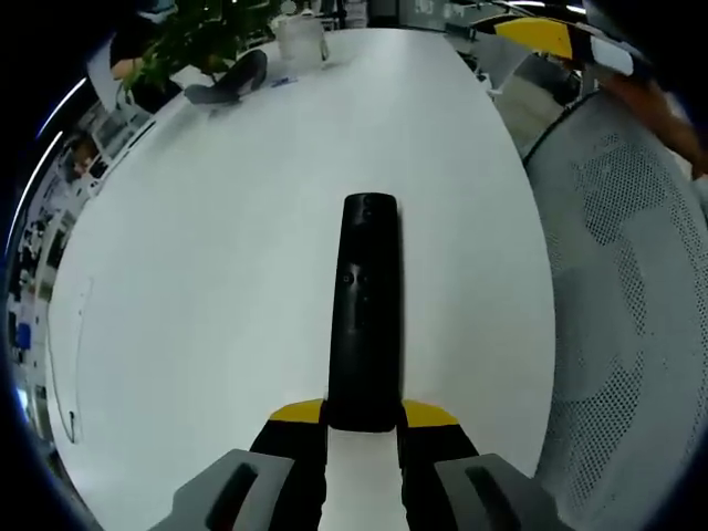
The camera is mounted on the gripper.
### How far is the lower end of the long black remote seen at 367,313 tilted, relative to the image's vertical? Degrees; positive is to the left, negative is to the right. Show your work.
Ends: lower 363,431; upper 370,193
Result: 2

